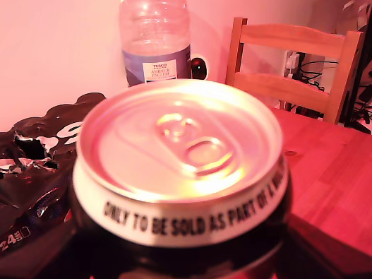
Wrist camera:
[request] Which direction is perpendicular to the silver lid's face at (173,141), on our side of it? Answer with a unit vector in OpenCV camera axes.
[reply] (-0.01, -0.75, -0.66)
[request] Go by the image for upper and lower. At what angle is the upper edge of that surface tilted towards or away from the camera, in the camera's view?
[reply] 48 deg away from the camera
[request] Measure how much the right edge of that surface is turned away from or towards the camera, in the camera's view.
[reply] 3 deg towards the camera
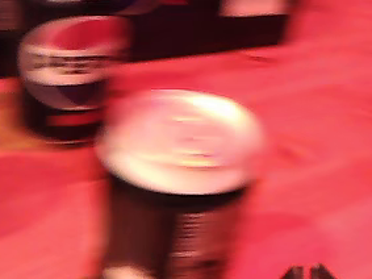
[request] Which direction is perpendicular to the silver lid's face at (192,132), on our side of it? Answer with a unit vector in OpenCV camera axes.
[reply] (0.13, -0.79, -0.60)
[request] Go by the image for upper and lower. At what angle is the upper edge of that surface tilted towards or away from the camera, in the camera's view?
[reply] 53 deg away from the camera
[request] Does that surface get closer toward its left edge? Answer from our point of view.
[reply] yes
